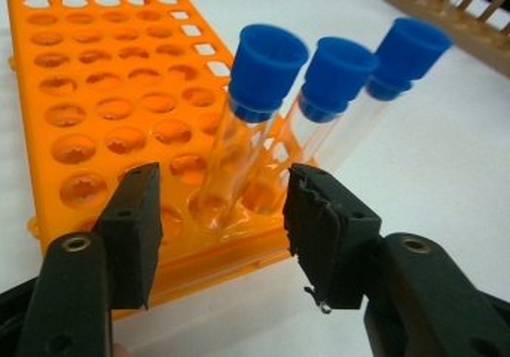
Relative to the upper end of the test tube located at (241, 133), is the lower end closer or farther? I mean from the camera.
farther
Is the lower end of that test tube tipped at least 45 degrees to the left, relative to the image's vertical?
no
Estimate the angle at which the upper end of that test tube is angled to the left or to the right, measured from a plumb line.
1 degree right
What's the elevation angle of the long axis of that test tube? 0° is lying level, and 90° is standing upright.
87 degrees
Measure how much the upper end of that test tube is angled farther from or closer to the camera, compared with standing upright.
3 degrees closer
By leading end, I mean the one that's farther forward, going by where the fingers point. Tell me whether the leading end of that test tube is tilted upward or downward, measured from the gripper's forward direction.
down
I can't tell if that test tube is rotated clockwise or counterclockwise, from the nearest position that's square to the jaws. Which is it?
CW
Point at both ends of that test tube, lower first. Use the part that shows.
(205, 227) and (280, 29)
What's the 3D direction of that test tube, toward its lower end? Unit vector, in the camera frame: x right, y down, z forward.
[-0.29, 0.57, 0.77]
